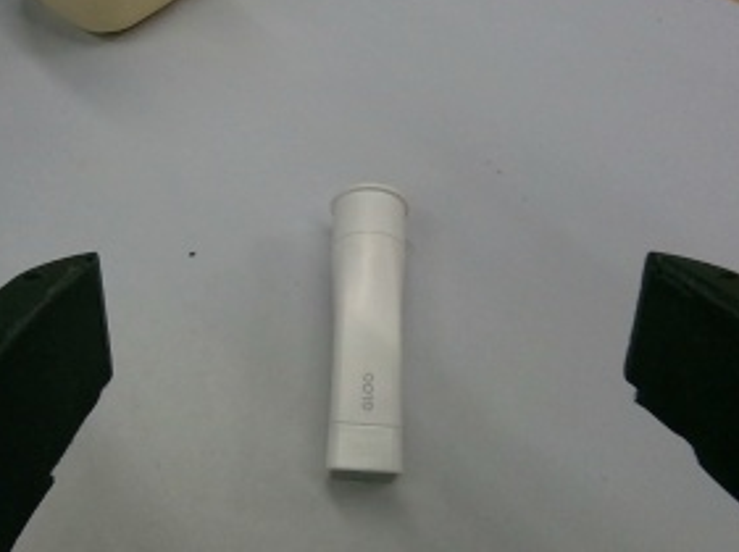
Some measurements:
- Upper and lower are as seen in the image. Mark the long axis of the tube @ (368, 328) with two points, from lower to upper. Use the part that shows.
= (362, 479) and (373, 188)
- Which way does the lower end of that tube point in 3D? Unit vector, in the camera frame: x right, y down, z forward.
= [-0.03, 0.88, -0.47]
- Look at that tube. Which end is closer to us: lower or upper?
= lower
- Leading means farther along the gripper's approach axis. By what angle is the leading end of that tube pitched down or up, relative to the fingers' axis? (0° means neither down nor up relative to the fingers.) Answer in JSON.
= {"direction": "up", "degrees": 41}
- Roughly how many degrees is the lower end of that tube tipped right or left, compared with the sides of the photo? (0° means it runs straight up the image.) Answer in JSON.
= {"direction": "left", "degrees": 2}
